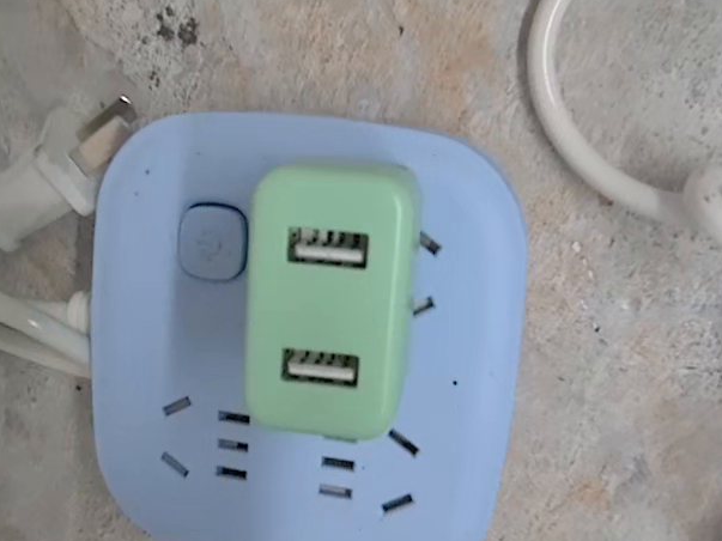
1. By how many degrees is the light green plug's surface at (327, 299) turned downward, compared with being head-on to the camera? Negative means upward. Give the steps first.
Normal (right, down, forward): x=-0.08, y=0.14, z=-0.99
Result: 10
